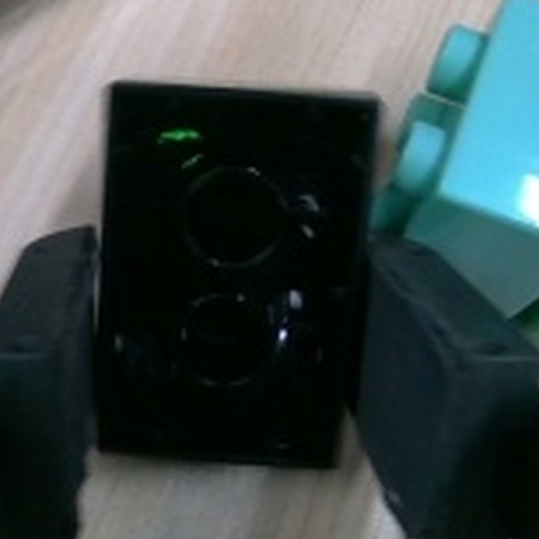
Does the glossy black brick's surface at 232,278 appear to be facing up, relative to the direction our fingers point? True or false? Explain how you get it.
Normal (right, down, forward): (0.09, 0.15, -0.98)
Fingers: (-0.14, -0.32, 0.94)
Result: True
